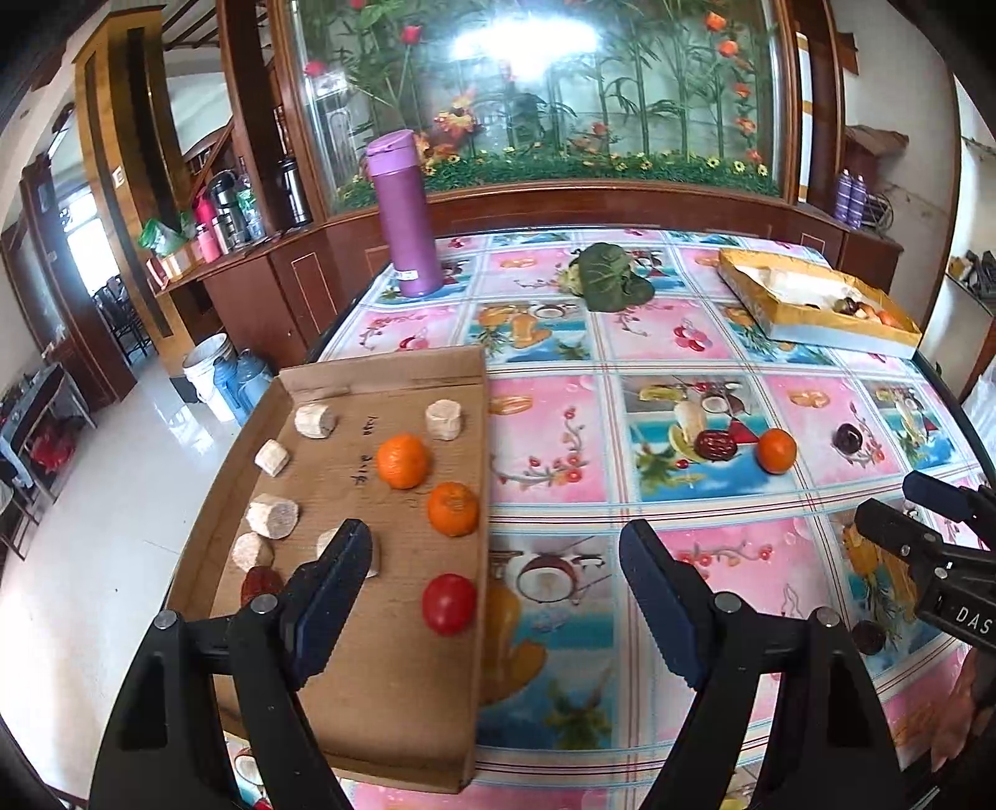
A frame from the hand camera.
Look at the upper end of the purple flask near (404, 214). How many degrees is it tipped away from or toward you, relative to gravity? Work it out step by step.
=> Ends: upper (387, 133); lower (423, 296)
Axis, lower to upper (right, down, forward): [-0.11, -0.74, -0.67]
Up: [-0.11, -0.74, -0.67]
Result: 0 degrees.
